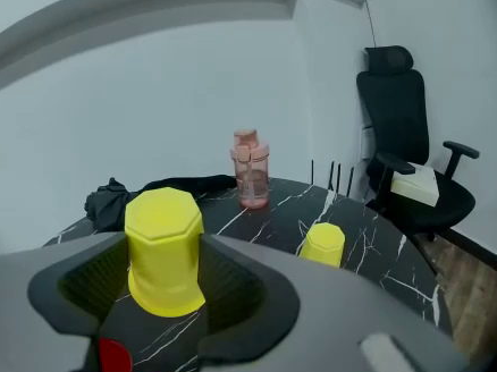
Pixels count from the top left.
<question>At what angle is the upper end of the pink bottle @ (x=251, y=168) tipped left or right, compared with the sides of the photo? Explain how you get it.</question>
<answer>Ends: upper (x=244, y=130); lower (x=255, y=208)
Result: left by 8 degrees</answer>
